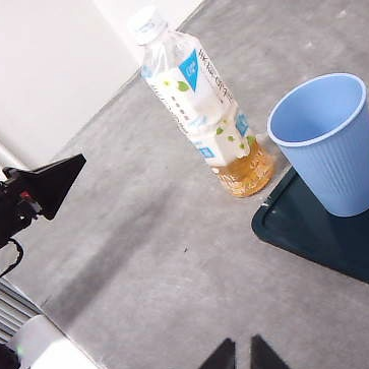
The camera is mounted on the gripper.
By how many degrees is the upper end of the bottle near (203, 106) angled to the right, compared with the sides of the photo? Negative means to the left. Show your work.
Ends: upper (139, 11); lower (259, 190)
Result: -34
